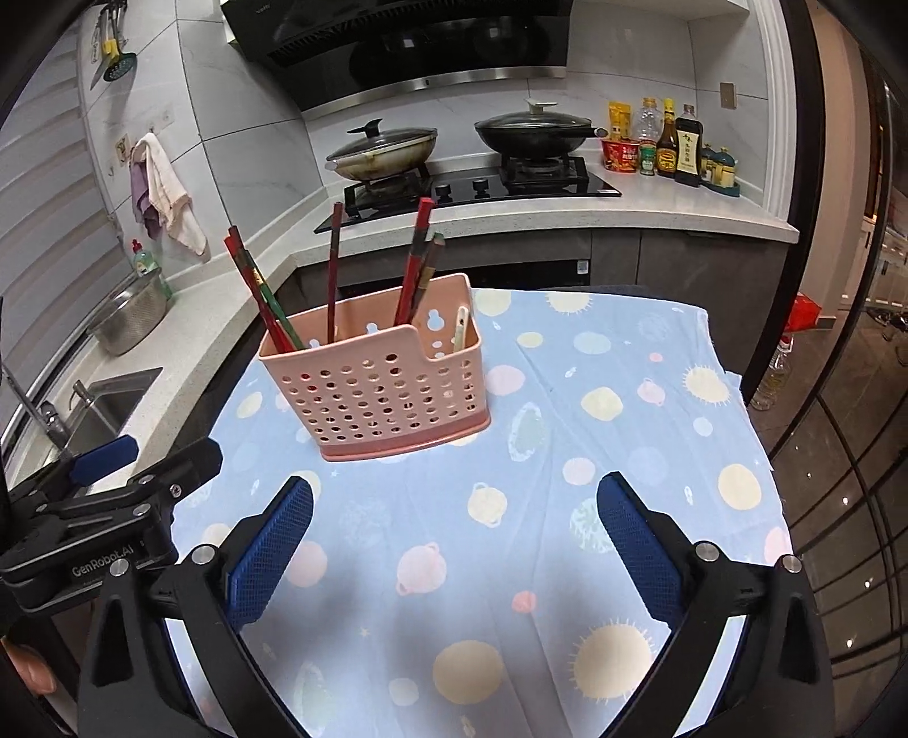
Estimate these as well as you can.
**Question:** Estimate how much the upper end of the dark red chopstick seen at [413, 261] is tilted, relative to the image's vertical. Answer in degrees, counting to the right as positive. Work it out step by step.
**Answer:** Ends: upper [428, 198]; lower [401, 326]
Result: 12

